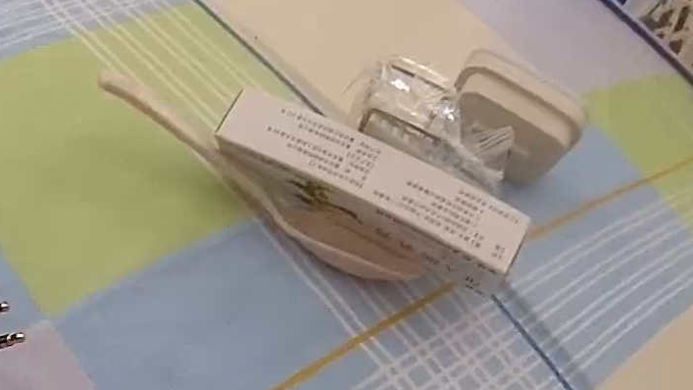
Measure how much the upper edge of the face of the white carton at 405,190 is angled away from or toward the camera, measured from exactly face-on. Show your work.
Normal (right, down, forward): (0.01, -0.37, -0.93)
Result: 22° away from the camera
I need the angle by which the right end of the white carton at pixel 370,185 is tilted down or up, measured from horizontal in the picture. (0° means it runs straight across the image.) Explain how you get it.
Ends: right 511,264; left 223,115
Result: 27° down
